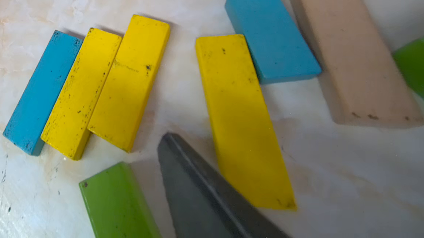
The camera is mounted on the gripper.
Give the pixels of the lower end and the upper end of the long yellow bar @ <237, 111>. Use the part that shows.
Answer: <263, 207> and <217, 34>
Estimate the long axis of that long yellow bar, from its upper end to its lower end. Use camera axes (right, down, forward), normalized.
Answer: x=0.12, y=0.98, z=-0.19
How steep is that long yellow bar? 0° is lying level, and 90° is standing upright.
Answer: 1°.
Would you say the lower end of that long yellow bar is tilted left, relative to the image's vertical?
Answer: No.
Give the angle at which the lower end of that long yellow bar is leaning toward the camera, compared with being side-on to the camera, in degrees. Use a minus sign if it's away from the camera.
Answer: 13
